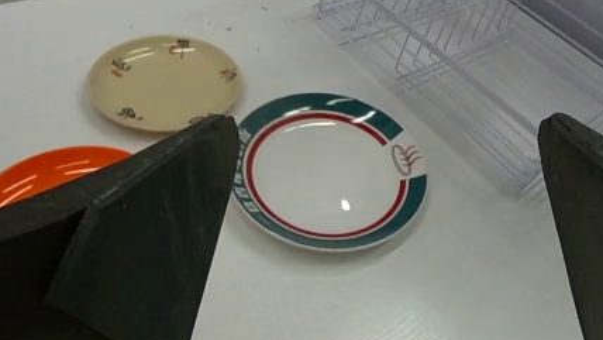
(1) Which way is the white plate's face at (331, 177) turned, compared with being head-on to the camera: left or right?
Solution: Right.
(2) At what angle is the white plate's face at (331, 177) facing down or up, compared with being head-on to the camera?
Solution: Up by 40 deg.
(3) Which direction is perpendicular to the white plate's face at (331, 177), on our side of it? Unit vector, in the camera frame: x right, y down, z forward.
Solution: (0.12, -0.64, -0.76)
